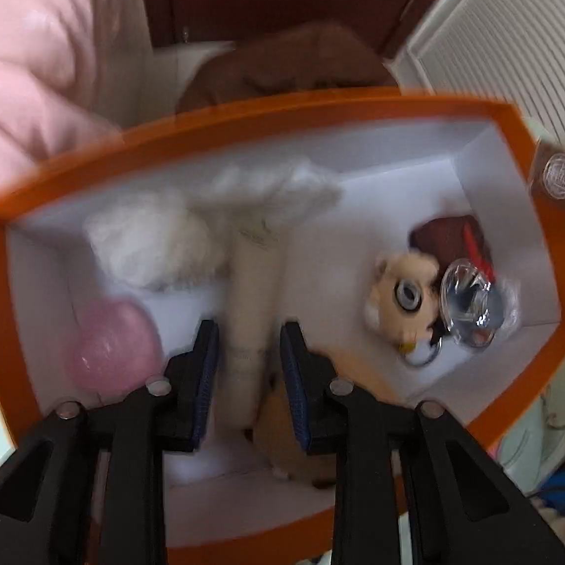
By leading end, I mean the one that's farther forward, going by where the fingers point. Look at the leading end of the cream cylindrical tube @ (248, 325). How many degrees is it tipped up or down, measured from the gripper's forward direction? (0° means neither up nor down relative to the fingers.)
66 degrees up
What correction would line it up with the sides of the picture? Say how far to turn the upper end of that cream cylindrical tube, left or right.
turn it 8 degrees left
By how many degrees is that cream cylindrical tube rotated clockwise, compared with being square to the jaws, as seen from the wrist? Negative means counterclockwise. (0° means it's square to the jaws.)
8
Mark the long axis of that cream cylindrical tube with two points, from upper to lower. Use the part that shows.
(261, 222) and (233, 428)
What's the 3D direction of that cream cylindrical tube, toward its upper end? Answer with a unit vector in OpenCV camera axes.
x=0.12, y=-0.99, z=0.06
